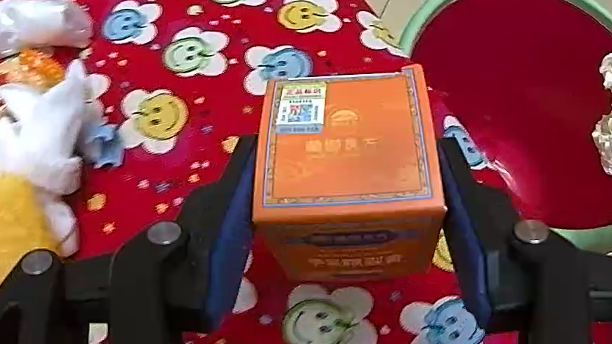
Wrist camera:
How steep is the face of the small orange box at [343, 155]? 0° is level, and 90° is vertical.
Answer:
10°.
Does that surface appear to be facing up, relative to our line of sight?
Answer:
Yes.
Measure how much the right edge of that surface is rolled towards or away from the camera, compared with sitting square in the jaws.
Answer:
3° towards.
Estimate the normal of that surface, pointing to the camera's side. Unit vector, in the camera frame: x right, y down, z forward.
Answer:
x=-0.12, y=-0.47, z=-0.87
